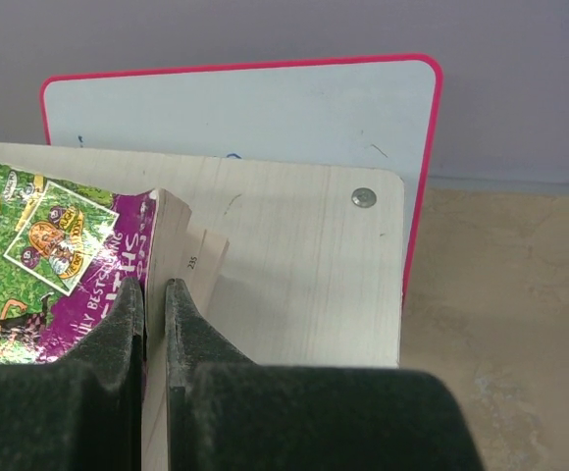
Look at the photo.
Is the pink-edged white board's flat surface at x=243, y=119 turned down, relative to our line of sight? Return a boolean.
true
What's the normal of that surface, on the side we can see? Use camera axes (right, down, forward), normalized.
x=-0.04, y=0.39, z=-0.92
